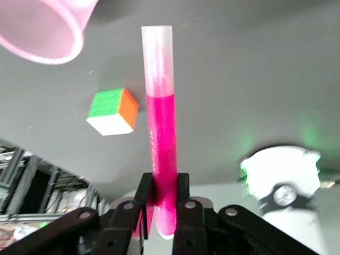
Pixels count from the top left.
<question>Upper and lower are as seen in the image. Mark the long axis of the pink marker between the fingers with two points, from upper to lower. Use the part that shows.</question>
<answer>column 156, row 26 and column 167, row 239</answer>
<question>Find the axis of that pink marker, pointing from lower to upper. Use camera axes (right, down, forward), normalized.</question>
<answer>[-0.04, -0.93, -0.36]</answer>
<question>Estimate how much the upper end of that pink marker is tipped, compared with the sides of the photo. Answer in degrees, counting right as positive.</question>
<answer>-3</answer>
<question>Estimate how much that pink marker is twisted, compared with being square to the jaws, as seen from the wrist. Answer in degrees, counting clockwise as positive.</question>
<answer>0</answer>
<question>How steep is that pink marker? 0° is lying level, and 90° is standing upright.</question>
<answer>38 degrees.</answer>
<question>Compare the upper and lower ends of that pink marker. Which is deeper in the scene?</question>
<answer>Lower.</answer>
